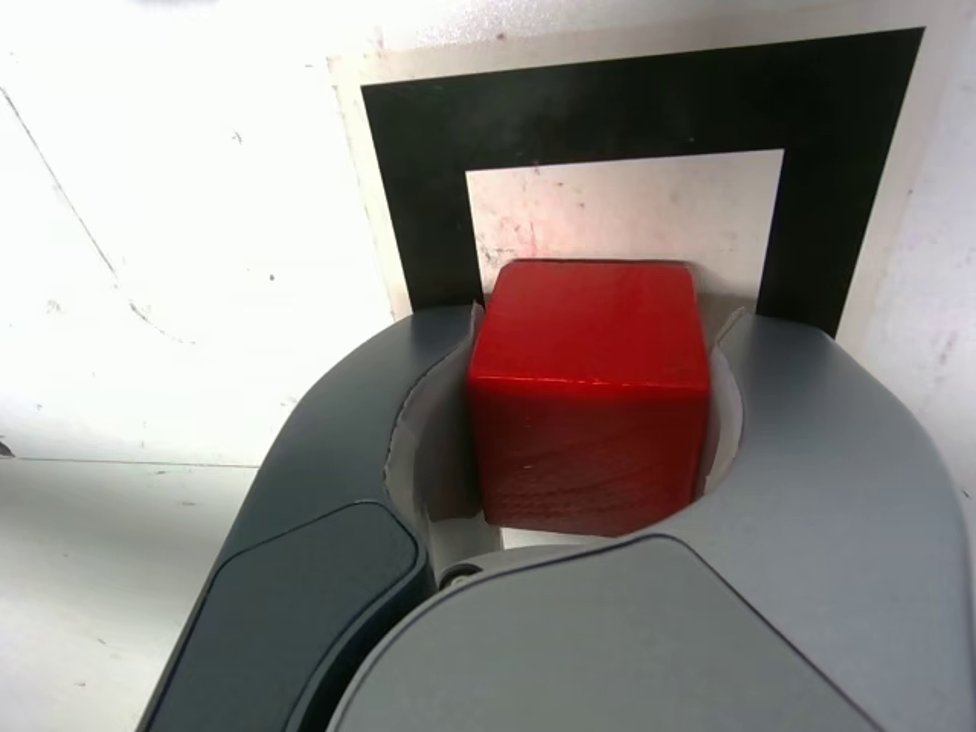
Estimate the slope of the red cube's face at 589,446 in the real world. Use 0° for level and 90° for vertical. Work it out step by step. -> Normal (right, down, forward): [-0.18, 0.60, -0.78]
Up: [-0.14, 0.62, -0.77]
Result: 3°
